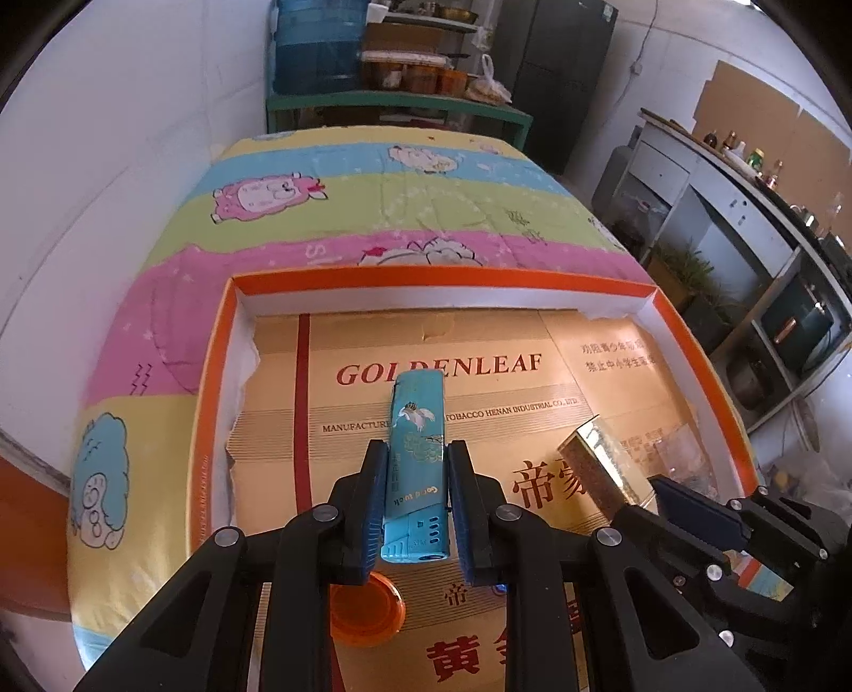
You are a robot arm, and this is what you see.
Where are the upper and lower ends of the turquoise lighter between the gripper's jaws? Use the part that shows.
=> x=415, y=367 and x=417, y=563
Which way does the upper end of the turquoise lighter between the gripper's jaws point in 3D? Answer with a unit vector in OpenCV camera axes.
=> [-0.02, -0.80, 0.59]
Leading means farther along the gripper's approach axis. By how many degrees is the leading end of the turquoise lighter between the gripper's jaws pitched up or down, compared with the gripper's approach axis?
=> 41° up.
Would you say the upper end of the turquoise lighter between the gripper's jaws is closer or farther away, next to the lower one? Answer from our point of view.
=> Farther away.
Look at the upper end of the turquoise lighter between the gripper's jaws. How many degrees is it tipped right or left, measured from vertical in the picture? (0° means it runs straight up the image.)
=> 0°.
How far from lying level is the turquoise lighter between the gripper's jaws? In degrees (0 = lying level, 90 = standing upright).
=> 3°.
